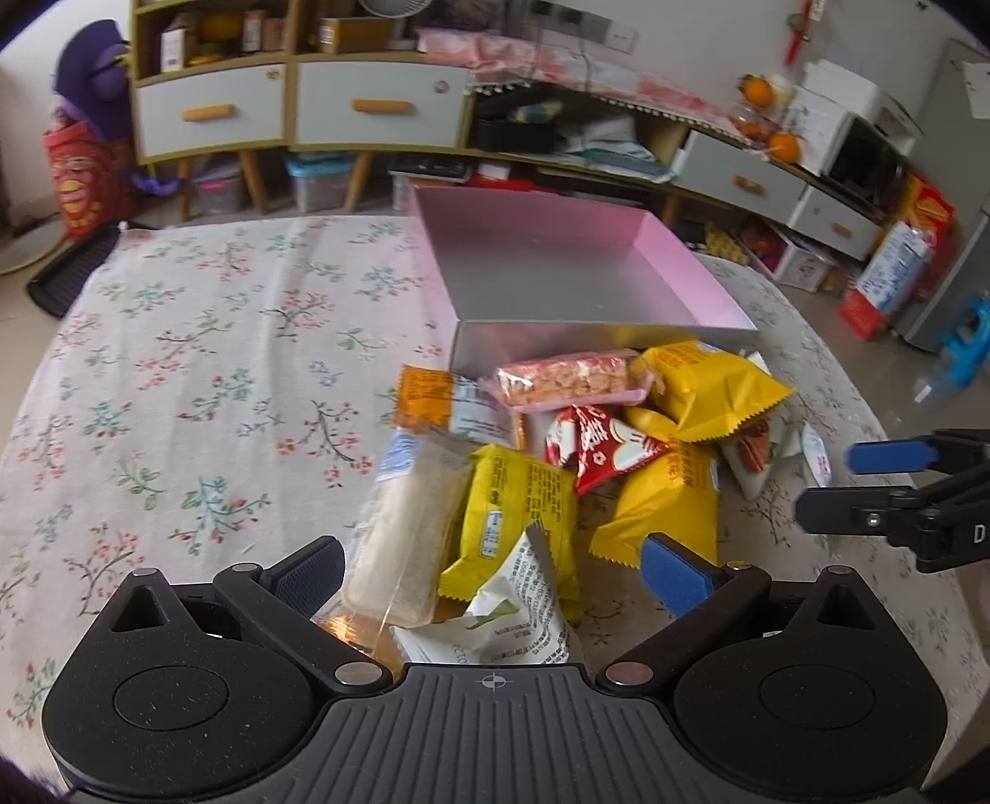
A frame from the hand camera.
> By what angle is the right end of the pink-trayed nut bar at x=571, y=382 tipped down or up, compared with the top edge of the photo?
6° up
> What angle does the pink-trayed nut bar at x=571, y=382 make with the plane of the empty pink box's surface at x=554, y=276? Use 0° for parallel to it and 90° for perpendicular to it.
24°
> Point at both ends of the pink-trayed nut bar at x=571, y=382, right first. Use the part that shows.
x=654, y=373 and x=489, y=391
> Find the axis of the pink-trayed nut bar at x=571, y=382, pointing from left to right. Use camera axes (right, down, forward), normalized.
(0.98, -0.11, -0.19)
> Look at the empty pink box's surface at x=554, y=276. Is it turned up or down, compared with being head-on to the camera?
Up
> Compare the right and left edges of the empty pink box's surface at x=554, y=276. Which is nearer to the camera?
Left
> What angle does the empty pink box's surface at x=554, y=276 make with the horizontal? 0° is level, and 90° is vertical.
1°
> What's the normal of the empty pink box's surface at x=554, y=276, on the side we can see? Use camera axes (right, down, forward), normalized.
(0.20, -0.64, -0.74)
